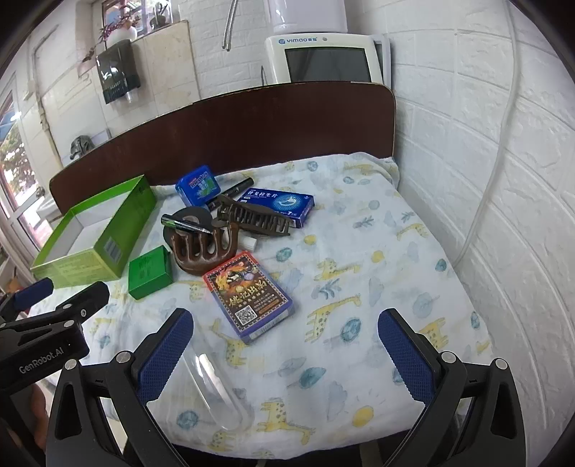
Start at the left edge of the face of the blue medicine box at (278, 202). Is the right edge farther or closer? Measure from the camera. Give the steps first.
Normal (right, down, forward): (-0.12, -0.73, -0.67)
Result: Closer
